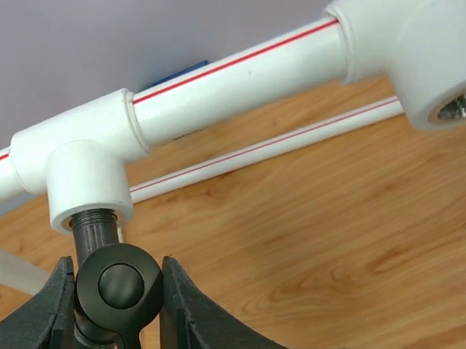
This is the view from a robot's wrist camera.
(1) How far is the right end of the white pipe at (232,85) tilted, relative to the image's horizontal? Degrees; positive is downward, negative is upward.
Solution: -22
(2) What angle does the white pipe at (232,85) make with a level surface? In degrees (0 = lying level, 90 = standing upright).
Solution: 2 degrees
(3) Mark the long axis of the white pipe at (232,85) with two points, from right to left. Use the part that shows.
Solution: (343,41) and (138,123)
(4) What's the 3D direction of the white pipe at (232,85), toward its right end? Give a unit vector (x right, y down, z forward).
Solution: [0.95, -0.32, -0.03]
